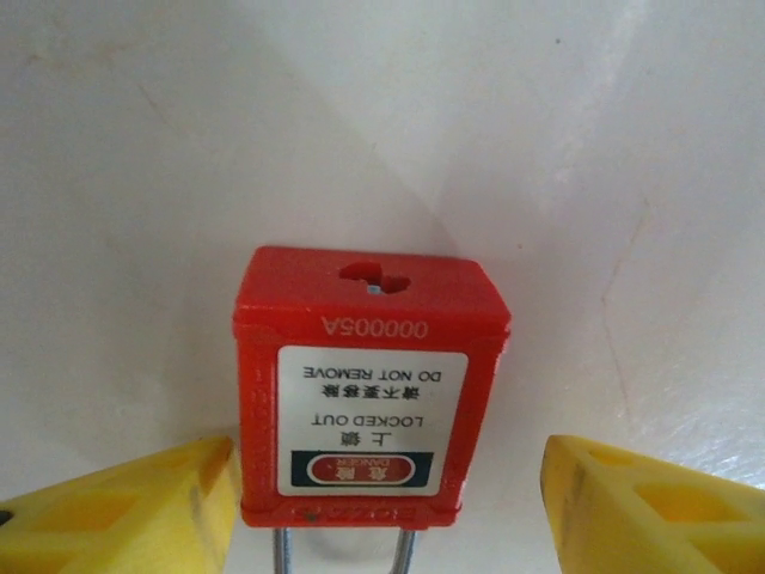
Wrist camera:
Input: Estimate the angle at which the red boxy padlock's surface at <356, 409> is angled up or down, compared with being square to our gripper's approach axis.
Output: 1° down.
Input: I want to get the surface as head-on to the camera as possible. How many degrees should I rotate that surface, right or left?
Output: Turn it 4° left.
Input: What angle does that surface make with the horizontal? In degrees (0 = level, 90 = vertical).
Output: 1°.
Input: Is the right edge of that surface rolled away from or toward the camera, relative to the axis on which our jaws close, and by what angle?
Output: 6° away.
